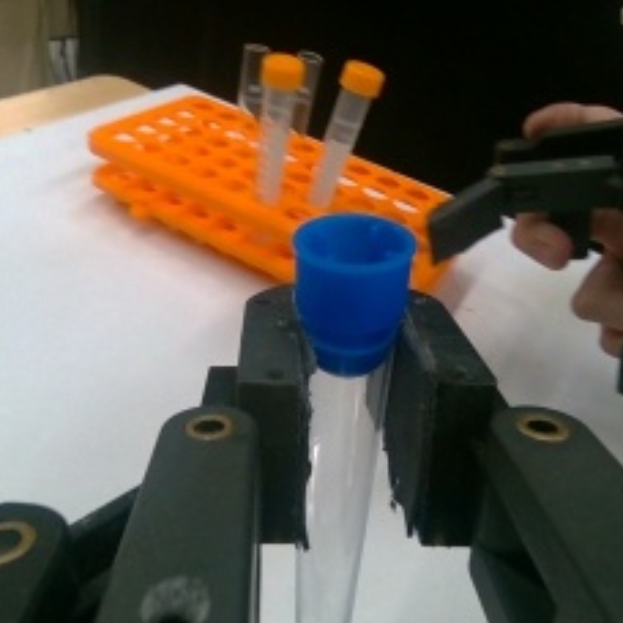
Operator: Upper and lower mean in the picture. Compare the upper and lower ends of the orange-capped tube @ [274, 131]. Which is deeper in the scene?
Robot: The lower end.
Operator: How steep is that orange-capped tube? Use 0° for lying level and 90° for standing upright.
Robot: 84 degrees.
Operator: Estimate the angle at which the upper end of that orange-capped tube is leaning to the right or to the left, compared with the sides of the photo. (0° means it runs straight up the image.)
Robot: To the right by 7 degrees.
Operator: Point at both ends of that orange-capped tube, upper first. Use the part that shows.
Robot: [283, 53] and [266, 203]
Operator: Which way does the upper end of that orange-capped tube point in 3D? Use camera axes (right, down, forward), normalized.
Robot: (0.15, -0.71, -0.68)
